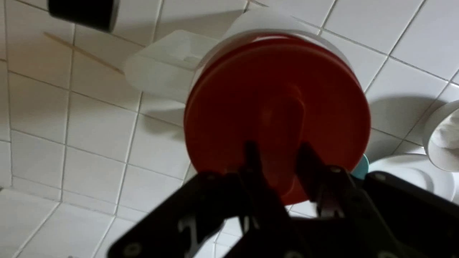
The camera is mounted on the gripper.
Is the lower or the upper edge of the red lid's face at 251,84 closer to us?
the upper edge
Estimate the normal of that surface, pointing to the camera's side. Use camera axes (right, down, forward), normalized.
(-0.01, 0.49, -0.87)
